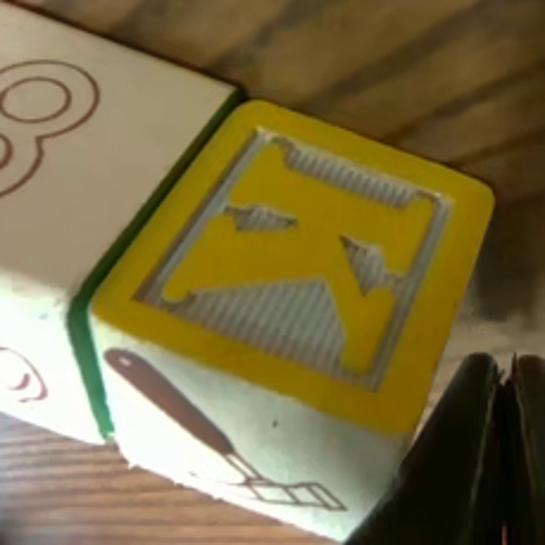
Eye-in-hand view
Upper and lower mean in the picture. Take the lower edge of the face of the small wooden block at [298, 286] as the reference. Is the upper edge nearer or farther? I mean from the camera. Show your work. Normal (right, down, forward): x=-0.04, y=-0.44, z=-0.90
Result: Farther.
